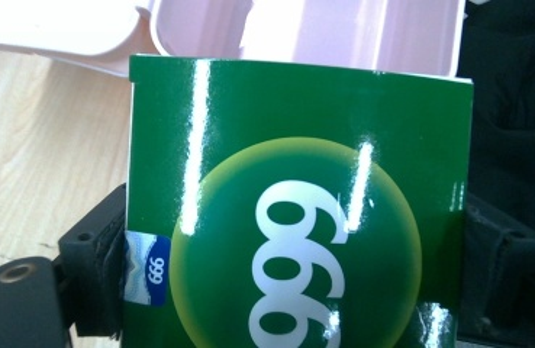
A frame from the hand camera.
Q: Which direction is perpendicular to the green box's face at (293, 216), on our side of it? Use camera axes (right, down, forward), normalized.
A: [0.06, 0.01, -1.00]
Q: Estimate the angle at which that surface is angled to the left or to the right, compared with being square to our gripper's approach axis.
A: 0 deg
